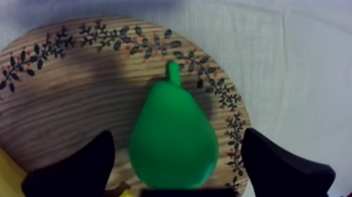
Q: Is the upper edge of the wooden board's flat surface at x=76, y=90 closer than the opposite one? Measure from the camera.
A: yes
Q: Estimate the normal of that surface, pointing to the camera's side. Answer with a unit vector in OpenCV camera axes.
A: x=0.33, y=0.31, z=-0.89
